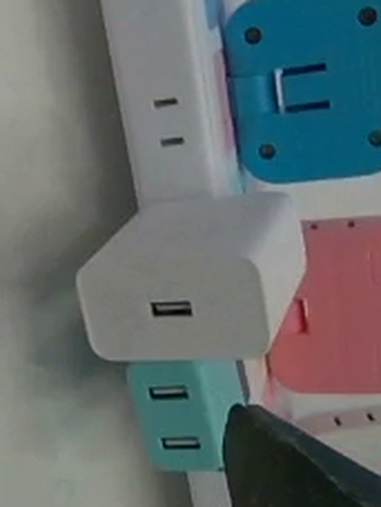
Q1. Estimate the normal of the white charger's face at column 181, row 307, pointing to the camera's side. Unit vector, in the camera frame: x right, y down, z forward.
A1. (-0.22, 0.39, -0.89)

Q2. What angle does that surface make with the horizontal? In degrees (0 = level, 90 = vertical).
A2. 73 degrees

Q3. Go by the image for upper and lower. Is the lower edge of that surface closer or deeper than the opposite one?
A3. Deeper

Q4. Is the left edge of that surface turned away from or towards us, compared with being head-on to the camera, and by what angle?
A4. Away from us by 15 degrees

